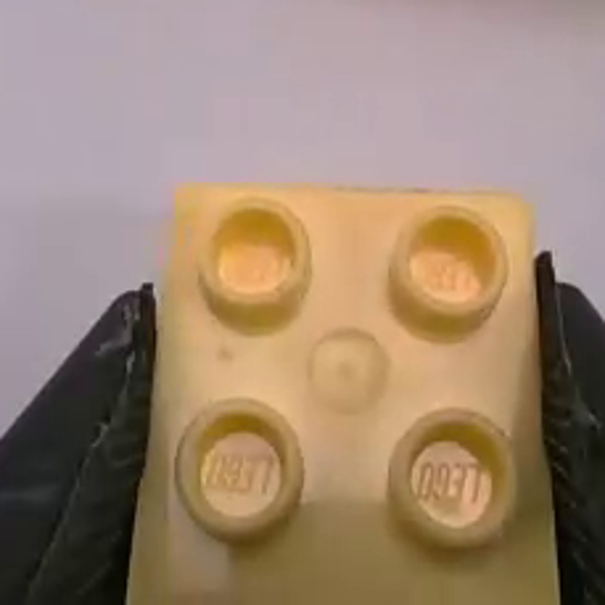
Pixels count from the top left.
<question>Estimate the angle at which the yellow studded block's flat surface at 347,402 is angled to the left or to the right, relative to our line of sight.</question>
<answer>right by 2 degrees</answer>
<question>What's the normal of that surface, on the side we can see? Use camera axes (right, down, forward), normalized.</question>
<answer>x=-0.01, y=-0.20, z=-0.98</answer>
